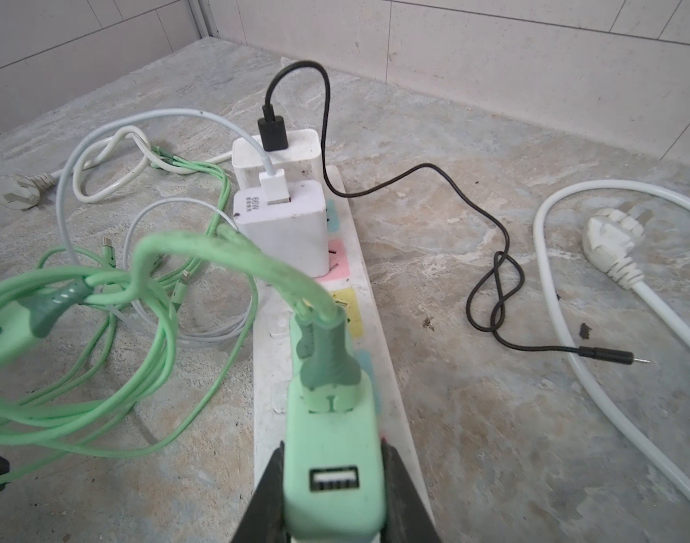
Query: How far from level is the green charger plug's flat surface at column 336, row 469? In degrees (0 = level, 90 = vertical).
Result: 3 degrees
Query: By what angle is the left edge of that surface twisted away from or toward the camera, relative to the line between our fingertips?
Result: away from the camera by 2 degrees
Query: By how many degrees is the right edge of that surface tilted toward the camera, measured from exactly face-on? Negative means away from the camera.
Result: 1
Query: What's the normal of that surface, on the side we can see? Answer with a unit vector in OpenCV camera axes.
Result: (0.00, -0.60, -0.80)
